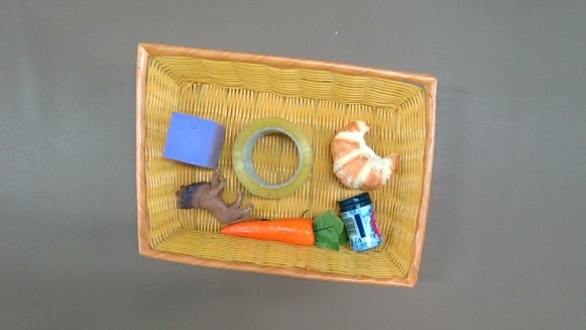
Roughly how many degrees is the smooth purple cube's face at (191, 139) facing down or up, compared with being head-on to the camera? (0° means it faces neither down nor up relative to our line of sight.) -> 0°
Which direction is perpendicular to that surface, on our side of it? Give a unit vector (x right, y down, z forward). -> x=-0.02, y=0.05, z=-1.00
